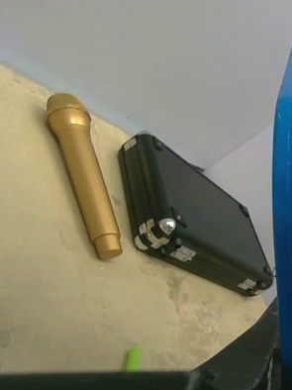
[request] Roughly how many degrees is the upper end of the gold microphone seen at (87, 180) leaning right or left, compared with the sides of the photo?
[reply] 17° left.
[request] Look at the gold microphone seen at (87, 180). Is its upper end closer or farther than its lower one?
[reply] Farther.
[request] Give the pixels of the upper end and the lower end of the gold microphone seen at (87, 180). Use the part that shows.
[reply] (61, 93) and (111, 258)
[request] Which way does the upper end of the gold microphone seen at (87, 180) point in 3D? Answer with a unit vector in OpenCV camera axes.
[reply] [-0.25, -0.83, 0.50]
